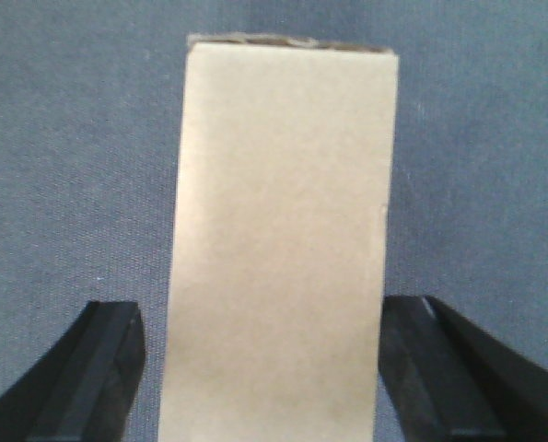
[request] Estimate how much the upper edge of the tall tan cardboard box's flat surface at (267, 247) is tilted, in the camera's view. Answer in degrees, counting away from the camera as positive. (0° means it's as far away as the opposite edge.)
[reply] 6
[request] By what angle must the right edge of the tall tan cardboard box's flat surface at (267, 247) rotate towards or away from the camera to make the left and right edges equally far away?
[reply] turn it towards the camera by 2°
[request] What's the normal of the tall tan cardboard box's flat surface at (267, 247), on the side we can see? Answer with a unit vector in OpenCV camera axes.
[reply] [0.05, -0.17, -0.98]
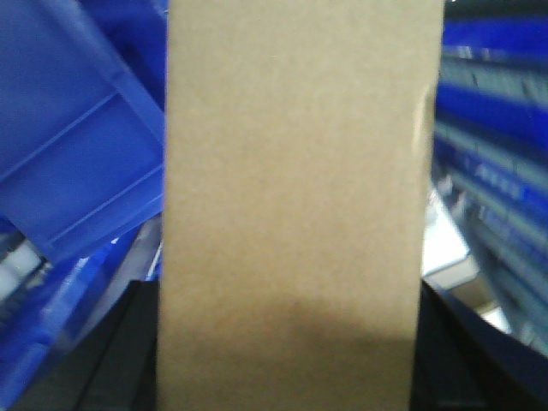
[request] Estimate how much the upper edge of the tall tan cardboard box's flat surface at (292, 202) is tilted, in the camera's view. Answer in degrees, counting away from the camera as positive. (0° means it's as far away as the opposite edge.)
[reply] -7
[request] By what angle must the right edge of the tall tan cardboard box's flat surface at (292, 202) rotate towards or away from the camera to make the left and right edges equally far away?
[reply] turn it away from the camera by 1°
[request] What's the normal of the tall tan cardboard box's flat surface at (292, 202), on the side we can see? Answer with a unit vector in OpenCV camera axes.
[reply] [-0.07, 0.12, -0.99]
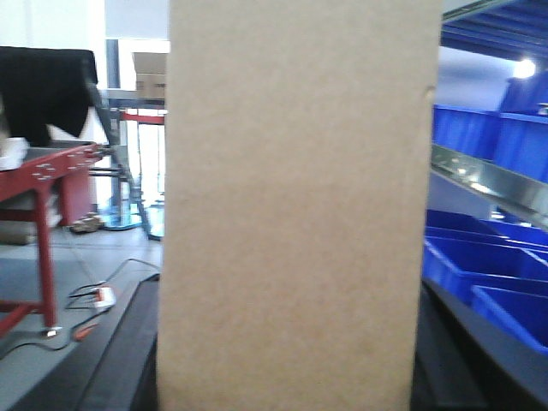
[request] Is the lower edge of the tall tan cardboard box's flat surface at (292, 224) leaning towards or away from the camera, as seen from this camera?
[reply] away
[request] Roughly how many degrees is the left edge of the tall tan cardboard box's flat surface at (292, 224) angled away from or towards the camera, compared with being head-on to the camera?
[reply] towards by 5°
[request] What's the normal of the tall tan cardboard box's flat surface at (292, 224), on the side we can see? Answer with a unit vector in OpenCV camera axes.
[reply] [0.04, 0.16, -0.99]
